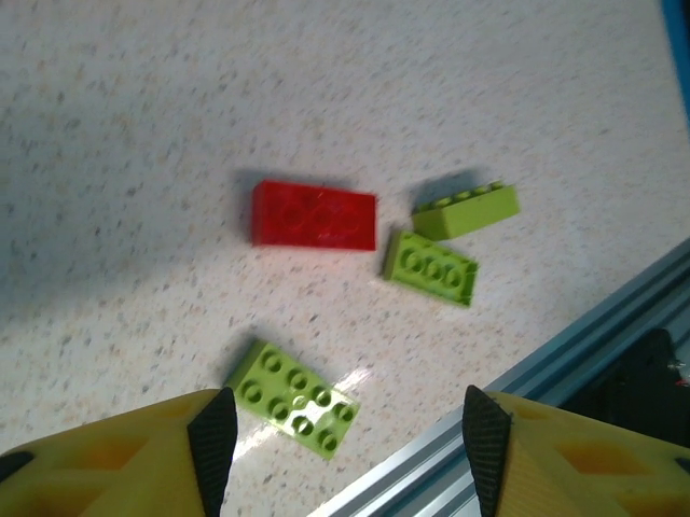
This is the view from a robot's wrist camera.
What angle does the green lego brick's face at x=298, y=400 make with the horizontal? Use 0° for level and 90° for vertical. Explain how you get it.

Normal (right, down, forward): [0.45, -0.07, -0.89]
Up: [0.47, -0.05, -0.88]
Result: 1°

